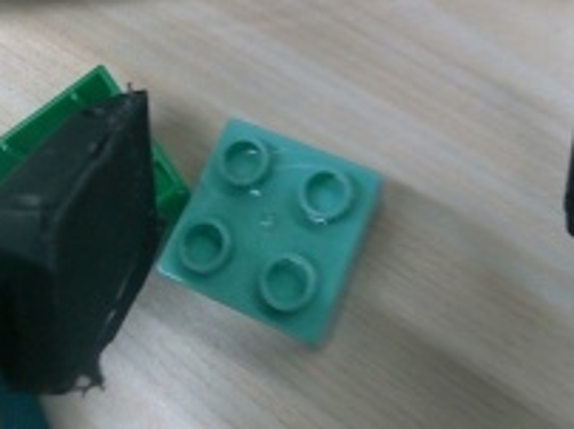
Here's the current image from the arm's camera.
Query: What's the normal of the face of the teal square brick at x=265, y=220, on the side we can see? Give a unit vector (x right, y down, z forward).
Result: (-0.13, -0.21, -0.97)
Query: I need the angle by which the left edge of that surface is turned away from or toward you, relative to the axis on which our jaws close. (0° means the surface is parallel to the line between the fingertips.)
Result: away from me by 6 degrees
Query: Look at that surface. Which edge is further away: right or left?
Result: the left edge
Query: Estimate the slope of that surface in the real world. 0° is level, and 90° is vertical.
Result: 2 degrees
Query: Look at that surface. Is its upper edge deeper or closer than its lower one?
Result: deeper
